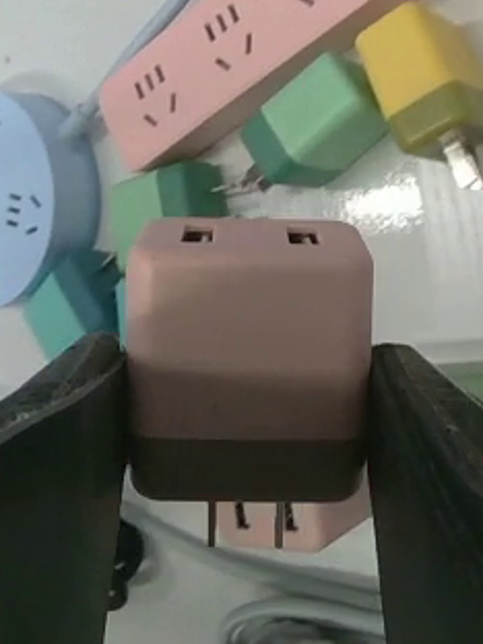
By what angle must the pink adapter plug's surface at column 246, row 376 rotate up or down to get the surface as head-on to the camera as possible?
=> turn it up by 20 degrees
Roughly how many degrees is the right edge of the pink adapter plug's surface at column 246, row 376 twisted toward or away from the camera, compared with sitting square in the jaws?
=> toward the camera by 2 degrees
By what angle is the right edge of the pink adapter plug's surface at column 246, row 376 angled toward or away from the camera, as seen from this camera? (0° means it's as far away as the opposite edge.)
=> toward the camera by 3 degrees
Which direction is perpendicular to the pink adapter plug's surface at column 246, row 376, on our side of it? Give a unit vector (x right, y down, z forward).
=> [-0.05, 0.27, -0.96]
